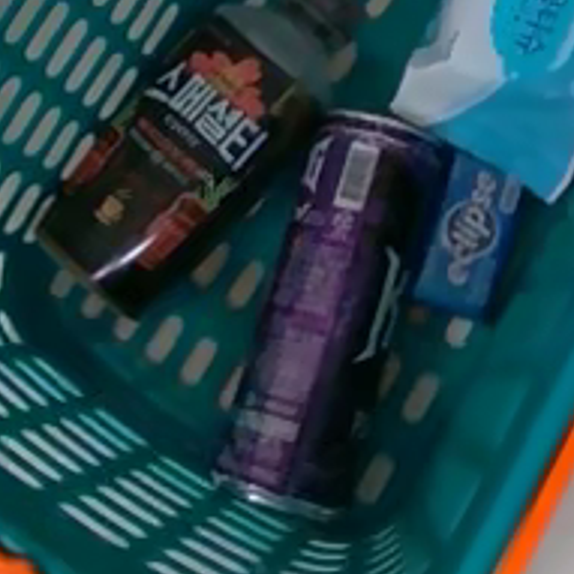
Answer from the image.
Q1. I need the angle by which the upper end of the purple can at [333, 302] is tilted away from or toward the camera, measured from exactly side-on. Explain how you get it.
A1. Ends: upper [386, 118]; lower [274, 505]
Axis, lower to upper (right, down, forward): [0.29, -0.95, 0.08]
Result: Away by 4°

